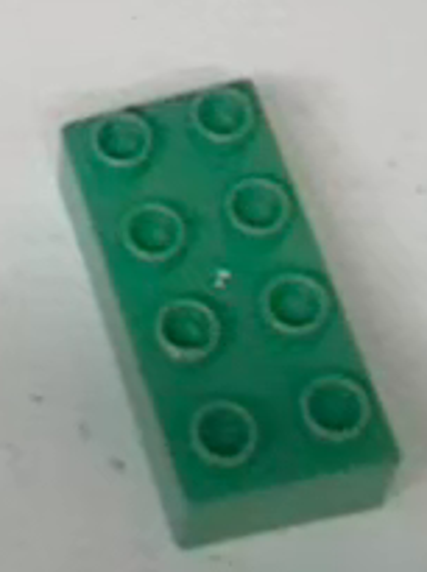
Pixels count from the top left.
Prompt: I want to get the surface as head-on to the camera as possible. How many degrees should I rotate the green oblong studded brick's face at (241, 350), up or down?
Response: Turn it down by 24°.

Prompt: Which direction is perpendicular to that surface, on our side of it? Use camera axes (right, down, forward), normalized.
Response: (0.07, -0.43, -0.90)

